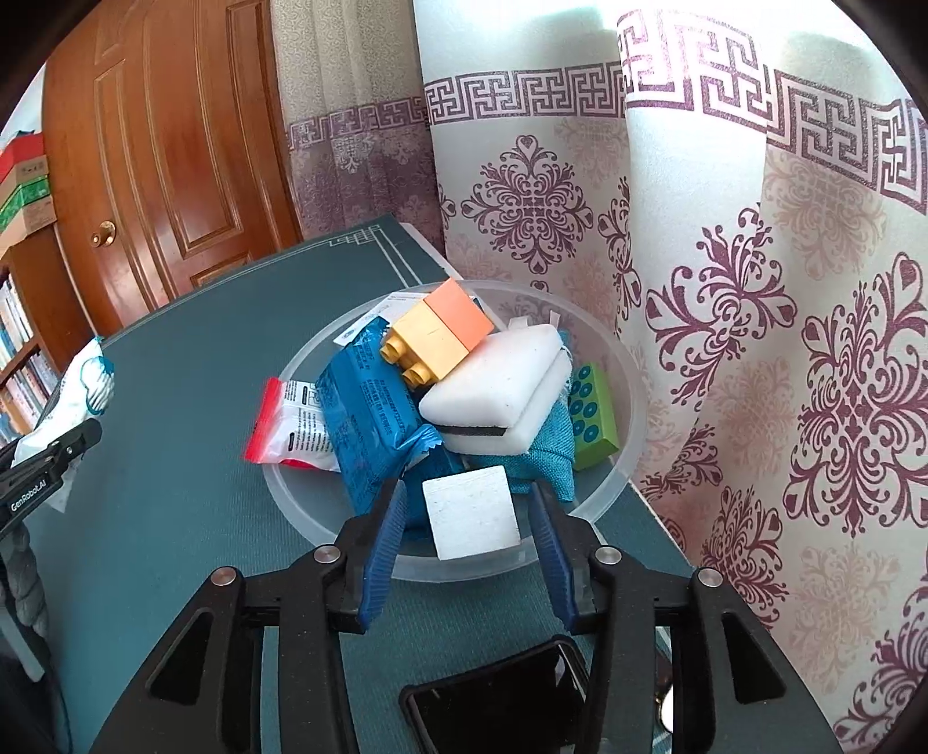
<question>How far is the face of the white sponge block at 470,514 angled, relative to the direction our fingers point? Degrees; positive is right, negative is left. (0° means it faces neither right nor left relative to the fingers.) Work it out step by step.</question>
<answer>Normal (right, down, forward): (-0.06, -0.33, -0.94)
Fingers: (0.00, -0.21, 0.98)
Result: -4</answer>
